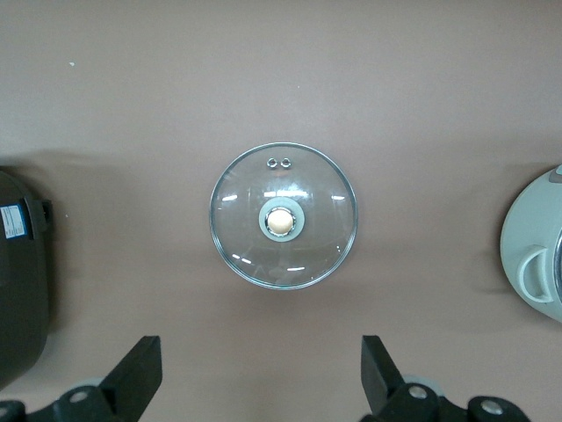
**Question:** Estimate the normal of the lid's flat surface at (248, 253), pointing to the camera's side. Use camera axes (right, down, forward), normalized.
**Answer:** [-0.04, 0.12, -0.99]

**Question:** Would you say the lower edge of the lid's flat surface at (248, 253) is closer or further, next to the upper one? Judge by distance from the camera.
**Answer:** further

